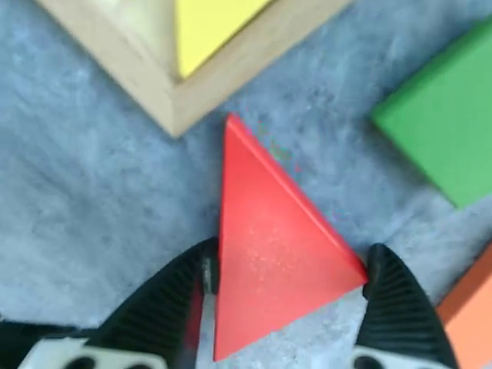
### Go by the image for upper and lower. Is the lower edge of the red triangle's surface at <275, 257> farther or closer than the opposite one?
Farther

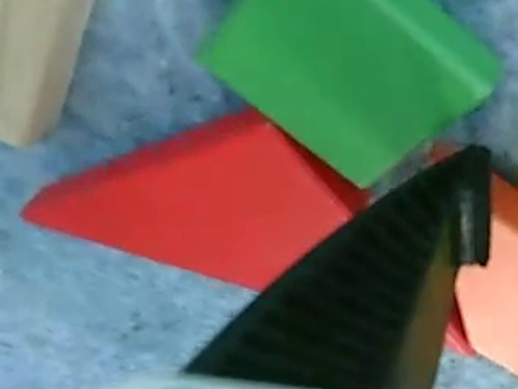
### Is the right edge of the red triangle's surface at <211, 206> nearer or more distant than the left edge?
Nearer

